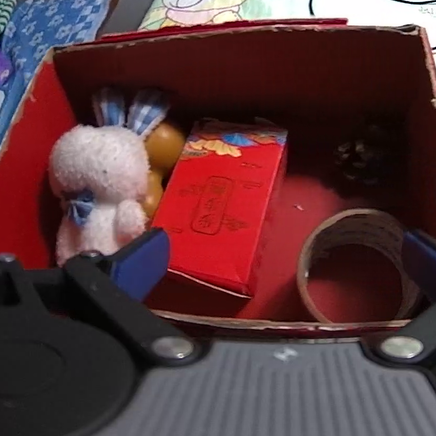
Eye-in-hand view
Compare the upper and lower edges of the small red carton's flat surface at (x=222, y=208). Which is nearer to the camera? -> lower
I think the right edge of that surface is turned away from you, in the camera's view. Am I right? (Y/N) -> N
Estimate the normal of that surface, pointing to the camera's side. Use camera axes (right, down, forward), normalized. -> (-0.24, -0.42, -0.87)
